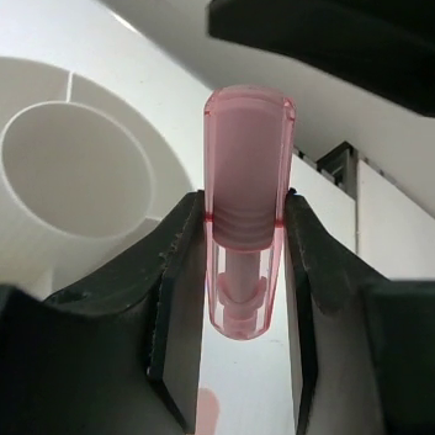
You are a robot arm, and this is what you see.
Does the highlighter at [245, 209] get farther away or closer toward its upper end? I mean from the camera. closer
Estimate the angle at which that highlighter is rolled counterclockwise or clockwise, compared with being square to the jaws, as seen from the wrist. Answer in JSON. {"direction": "clockwise", "degrees": 5}
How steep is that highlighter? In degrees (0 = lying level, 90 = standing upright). 47 degrees
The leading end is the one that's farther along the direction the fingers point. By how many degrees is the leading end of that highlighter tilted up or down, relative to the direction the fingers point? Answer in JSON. {"direction": "up", "degrees": 60}
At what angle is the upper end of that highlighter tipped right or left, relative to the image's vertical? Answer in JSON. {"direction": "right", "degrees": 3}
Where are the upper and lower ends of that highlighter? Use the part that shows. [251, 86] and [238, 340]
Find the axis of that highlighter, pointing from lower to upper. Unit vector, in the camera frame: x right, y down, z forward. [0.02, -0.88, -0.47]
